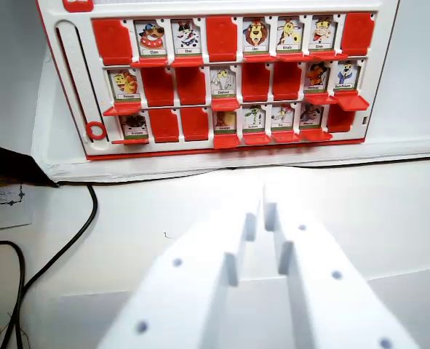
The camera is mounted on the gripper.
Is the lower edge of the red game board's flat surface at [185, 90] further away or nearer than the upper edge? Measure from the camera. Further away
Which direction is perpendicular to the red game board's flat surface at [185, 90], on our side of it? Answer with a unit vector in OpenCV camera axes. x=0.03, y=0.53, z=-0.85
